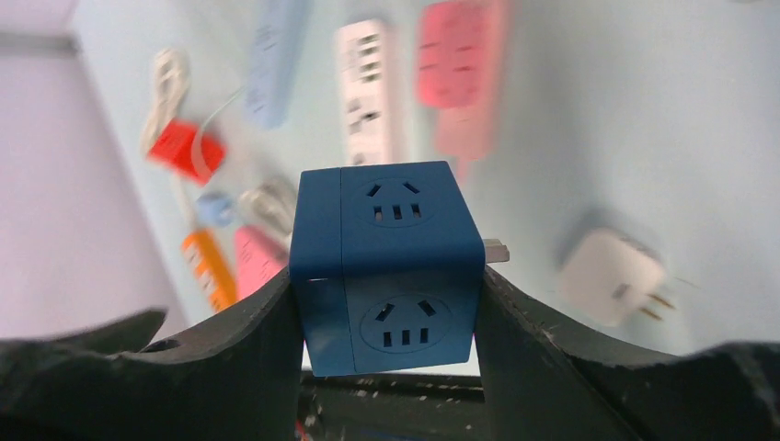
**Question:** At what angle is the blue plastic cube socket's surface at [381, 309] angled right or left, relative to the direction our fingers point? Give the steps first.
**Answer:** Normal (right, down, forward): x=0.10, y=0.58, z=-0.81
Fingers: x=0.01, y=-0.77, z=0.64
Result: Right by 6°

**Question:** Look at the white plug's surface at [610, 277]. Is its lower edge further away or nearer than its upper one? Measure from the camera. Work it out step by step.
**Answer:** Normal (right, down, forward): x=-0.59, y=0.27, z=-0.76
Result: Further away

